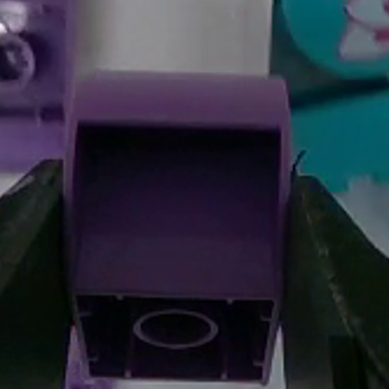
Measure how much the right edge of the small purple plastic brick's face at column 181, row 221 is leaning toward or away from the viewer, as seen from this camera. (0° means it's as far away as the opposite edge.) 1° toward
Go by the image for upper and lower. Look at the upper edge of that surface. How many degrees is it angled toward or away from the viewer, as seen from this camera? 13° away
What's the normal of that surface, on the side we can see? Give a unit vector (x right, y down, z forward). x=-0.01, y=-0.26, z=-0.97
